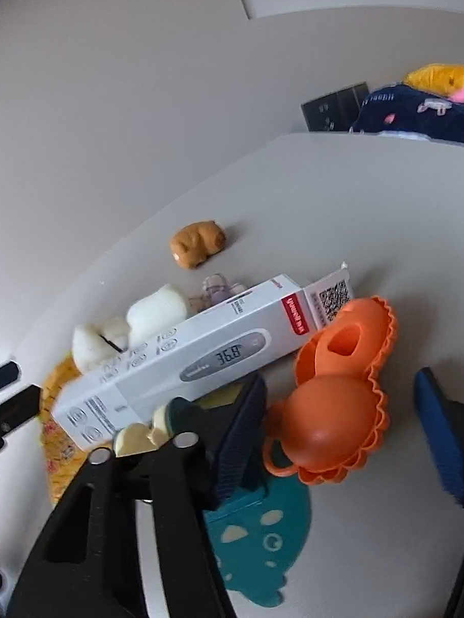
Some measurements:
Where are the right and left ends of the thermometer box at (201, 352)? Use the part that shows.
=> (351, 278) and (58, 426)
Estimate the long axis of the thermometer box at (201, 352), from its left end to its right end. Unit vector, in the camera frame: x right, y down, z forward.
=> x=0.90, y=-0.43, z=0.04
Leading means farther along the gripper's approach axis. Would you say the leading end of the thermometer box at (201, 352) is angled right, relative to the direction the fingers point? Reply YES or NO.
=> YES
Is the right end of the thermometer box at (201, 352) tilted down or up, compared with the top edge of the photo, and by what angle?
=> 27° up
